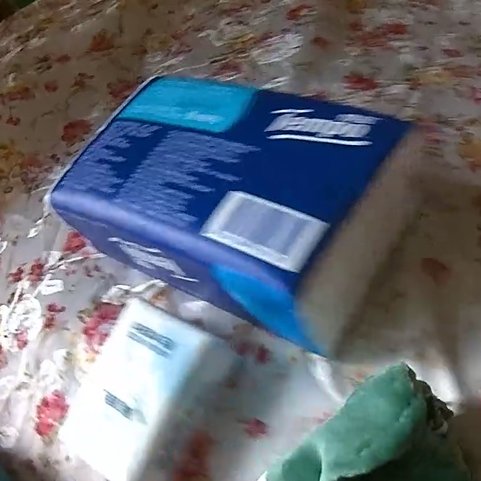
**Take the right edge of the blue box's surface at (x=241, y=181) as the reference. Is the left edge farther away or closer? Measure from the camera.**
farther away

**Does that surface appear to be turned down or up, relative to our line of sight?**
up

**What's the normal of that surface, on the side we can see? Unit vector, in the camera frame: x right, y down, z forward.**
(-0.32, -0.55, -0.77)

